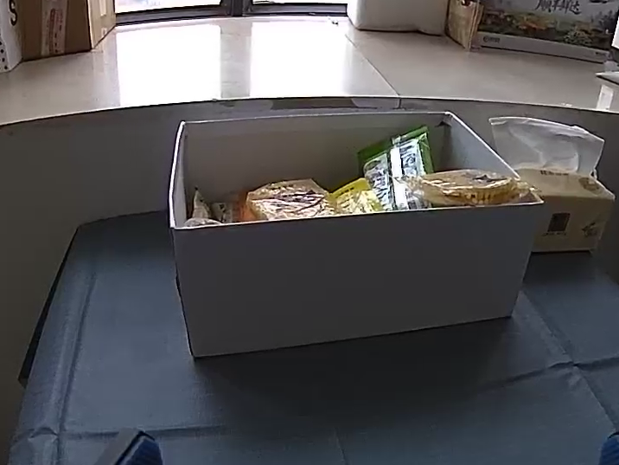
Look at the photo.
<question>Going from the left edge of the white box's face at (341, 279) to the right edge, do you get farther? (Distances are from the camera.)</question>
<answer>yep</answer>
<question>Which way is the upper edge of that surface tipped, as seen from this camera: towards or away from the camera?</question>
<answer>towards</answer>
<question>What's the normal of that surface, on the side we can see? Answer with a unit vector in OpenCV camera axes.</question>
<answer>[0.18, 0.53, -0.83]</answer>
